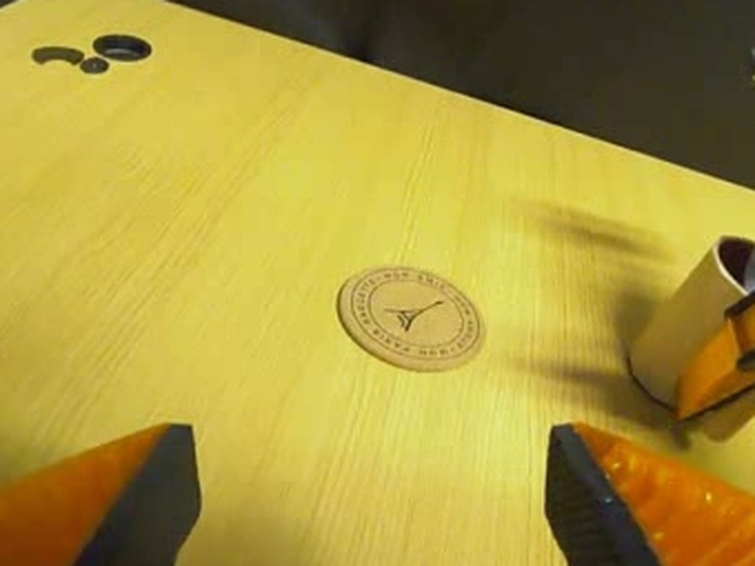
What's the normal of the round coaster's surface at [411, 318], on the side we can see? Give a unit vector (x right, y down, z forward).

[0.30, -0.68, -0.67]

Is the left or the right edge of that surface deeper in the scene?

Right.

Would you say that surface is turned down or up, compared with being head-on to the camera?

Up.

